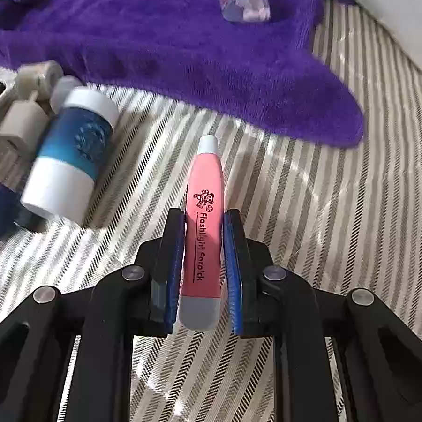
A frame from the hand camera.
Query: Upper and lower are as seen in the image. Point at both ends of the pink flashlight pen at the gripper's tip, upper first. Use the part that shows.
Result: column 207, row 135 and column 198, row 330
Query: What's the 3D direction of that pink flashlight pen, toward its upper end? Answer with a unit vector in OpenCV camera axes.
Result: (0.03, -0.95, 0.31)
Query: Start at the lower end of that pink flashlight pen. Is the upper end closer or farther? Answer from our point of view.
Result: Farther.
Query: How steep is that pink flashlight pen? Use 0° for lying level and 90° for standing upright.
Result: 0 degrees.
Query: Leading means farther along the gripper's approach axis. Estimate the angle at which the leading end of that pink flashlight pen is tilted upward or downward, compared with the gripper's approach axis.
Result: Up by 44 degrees.
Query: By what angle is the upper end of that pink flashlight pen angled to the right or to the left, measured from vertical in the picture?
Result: Right by 3 degrees.
